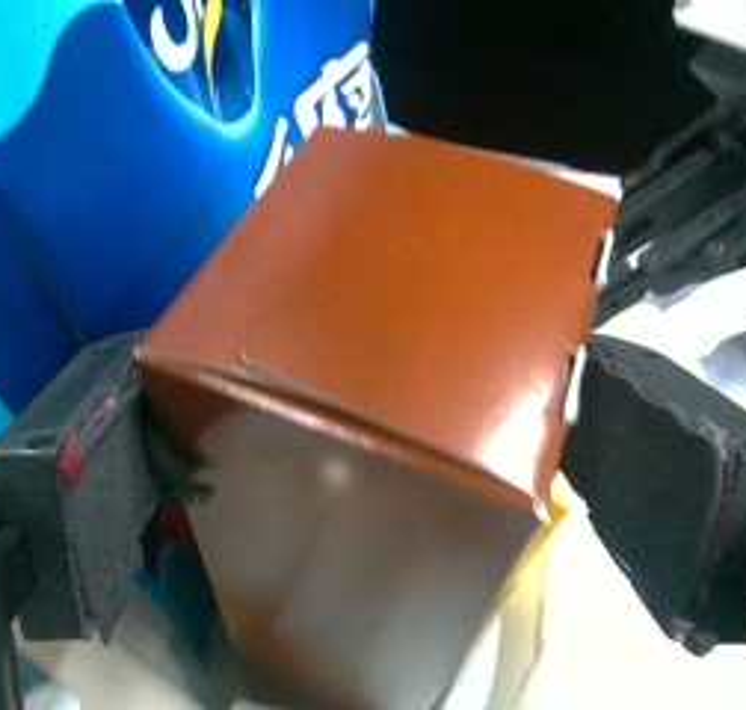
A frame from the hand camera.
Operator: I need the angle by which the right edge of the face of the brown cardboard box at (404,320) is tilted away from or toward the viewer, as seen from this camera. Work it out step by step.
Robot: Normal (right, down, forward): x=0.07, y=-0.61, z=-0.79
Result: Away by 8°
